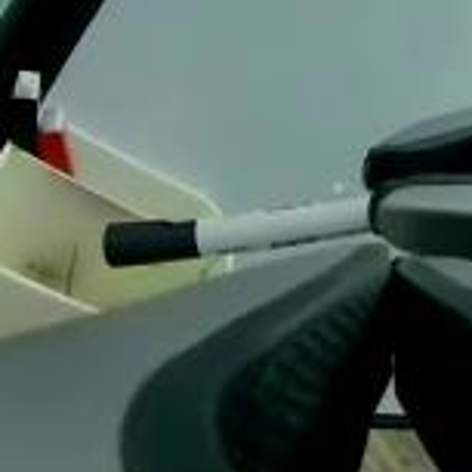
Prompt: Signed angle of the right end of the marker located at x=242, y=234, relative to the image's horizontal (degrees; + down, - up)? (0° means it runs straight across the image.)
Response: -7

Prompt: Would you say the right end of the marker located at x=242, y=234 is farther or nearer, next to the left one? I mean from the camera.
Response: nearer

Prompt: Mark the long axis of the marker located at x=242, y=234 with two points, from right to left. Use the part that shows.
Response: x=371, y=213 and x=105, y=248

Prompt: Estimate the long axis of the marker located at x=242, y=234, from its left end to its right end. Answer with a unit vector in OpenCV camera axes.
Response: (0.95, -0.12, -0.30)

